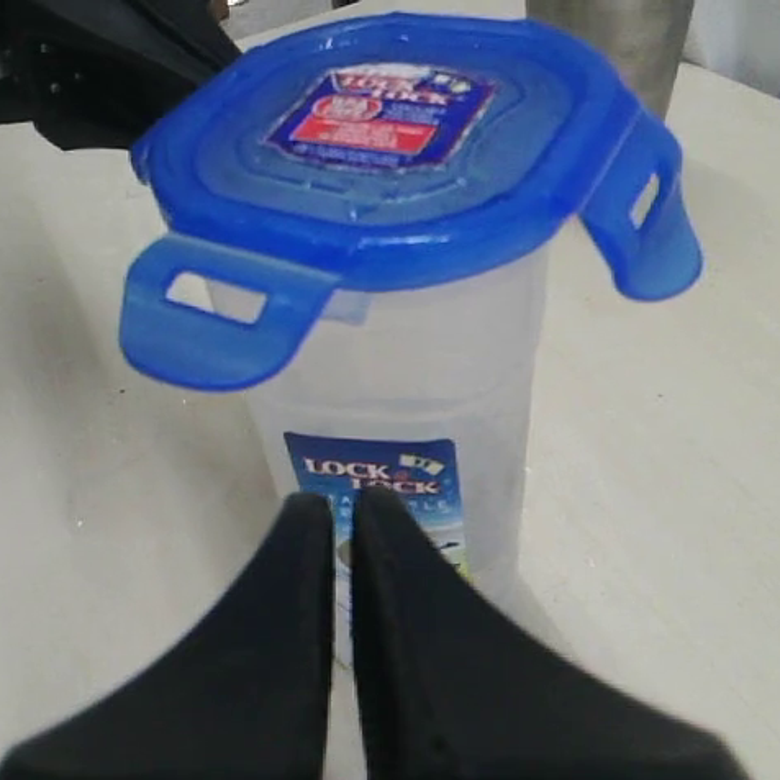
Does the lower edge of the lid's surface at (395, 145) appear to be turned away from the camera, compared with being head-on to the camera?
no
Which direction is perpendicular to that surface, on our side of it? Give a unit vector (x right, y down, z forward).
x=-0.06, y=-0.68, z=-0.73
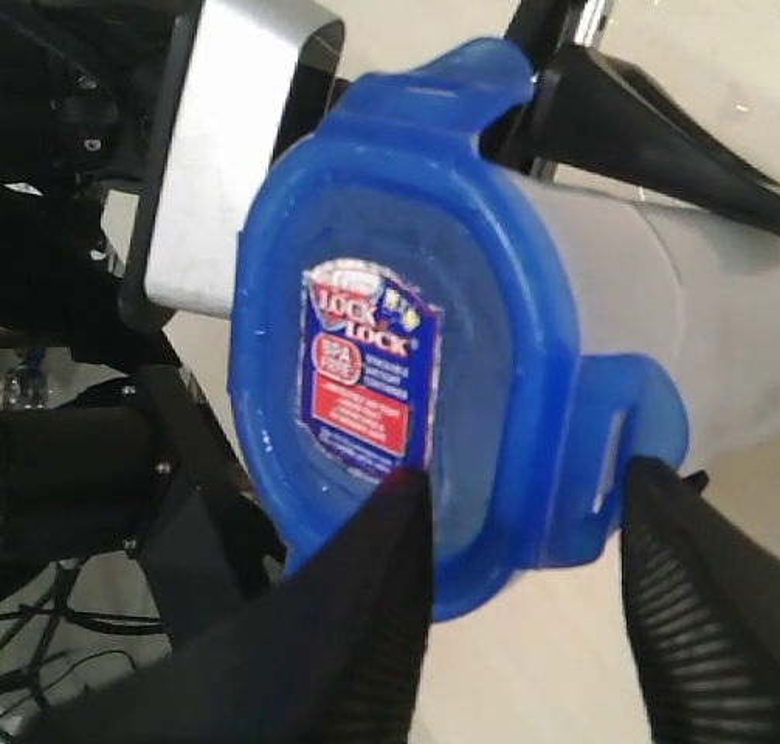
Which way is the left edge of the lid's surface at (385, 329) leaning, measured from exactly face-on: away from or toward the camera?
away
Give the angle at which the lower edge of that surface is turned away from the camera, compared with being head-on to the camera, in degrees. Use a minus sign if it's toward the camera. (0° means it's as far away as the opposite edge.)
8
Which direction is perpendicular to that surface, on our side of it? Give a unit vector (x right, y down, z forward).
x=-0.78, y=0.13, z=-0.61
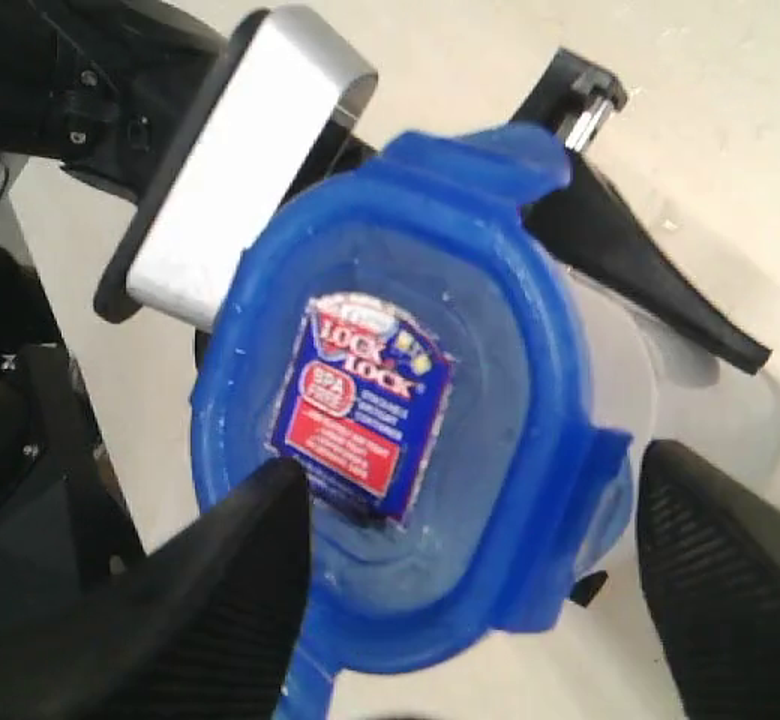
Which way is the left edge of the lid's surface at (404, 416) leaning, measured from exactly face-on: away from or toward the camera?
away
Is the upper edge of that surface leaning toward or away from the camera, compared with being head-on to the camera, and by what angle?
away by 1 deg
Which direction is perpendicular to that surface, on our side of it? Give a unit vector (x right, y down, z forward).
x=-0.63, y=-0.07, z=-0.77
